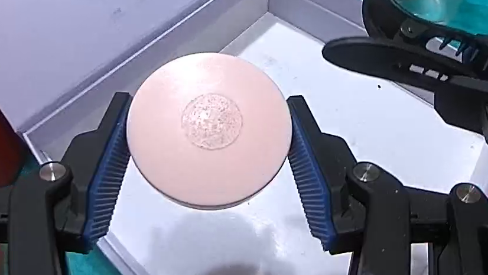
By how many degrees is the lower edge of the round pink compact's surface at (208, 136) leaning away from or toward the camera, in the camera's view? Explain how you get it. Normal (right, down, forward): (0.10, -0.30, -0.95)
Result: Toward by 18°.
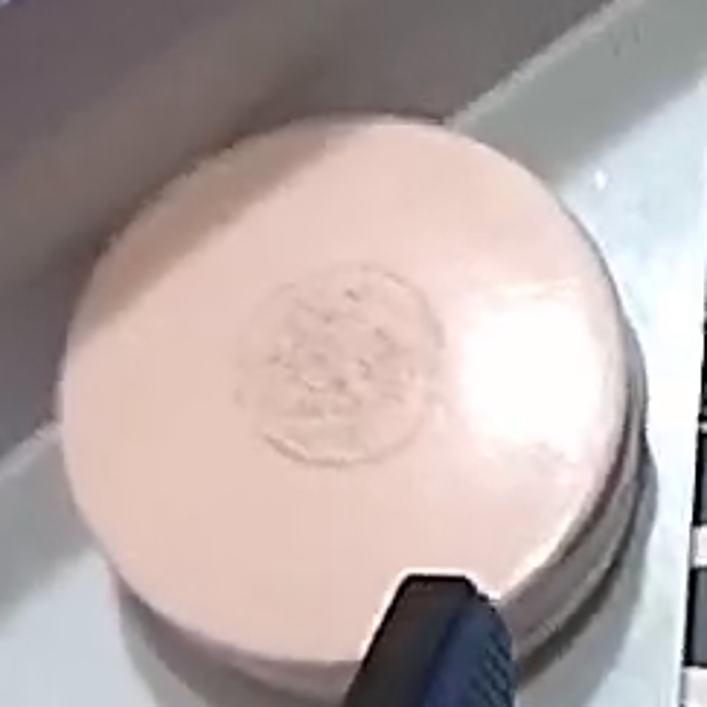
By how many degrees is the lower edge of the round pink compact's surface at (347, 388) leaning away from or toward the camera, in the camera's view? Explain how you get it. Normal (right, down, forward): (-0.19, -0.36, -0.91)
Result: Toward by 21°.
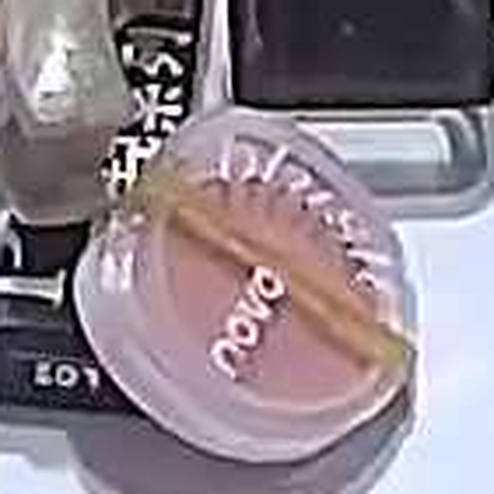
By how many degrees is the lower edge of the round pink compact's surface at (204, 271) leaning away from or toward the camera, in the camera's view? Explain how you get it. Normal (right, down, forward): (0.46, -0.41, -0.79)
Result: Toward by 26°.
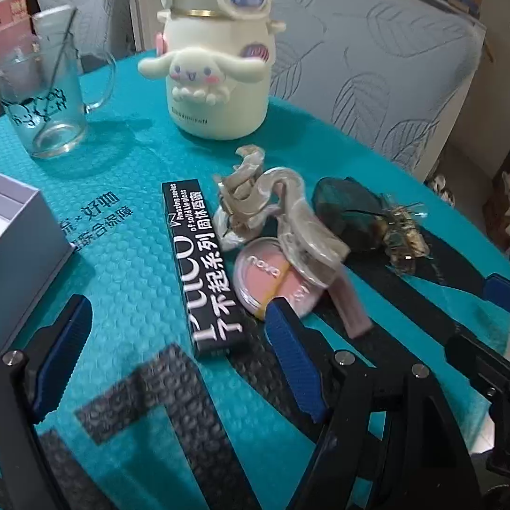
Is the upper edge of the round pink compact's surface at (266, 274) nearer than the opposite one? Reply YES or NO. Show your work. Normal (right, down, forward): (0.10, -0.55, -0.83)
Result: NO
